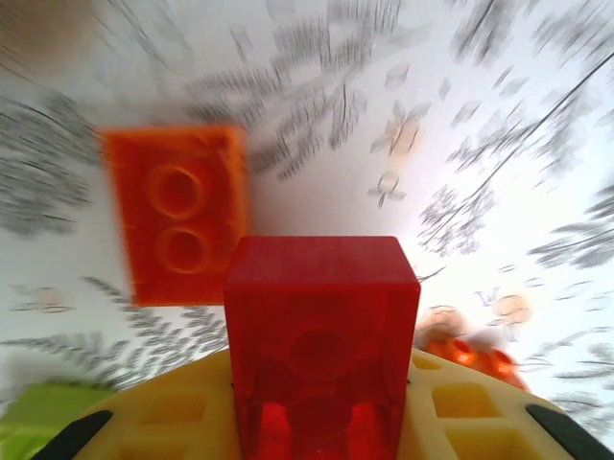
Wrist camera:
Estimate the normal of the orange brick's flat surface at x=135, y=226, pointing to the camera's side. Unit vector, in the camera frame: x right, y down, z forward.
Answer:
(-0.04, 0.27, -0.96)
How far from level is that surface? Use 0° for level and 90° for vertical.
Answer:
5 deg.
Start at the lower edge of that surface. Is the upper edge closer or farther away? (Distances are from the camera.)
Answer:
Closer.
